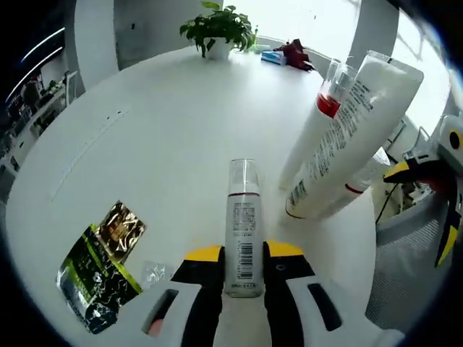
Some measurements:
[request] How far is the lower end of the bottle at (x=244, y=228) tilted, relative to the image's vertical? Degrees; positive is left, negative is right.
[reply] 0
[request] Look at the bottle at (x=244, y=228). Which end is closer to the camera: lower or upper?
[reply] Lower
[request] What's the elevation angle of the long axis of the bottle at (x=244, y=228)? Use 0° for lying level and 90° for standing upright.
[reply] 0 degrees
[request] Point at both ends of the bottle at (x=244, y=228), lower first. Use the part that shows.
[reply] (x=244, y=297) and (x=243, y=159)
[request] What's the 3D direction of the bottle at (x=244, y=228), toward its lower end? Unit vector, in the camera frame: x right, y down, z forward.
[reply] [-0.03, 0.81, -0.59]
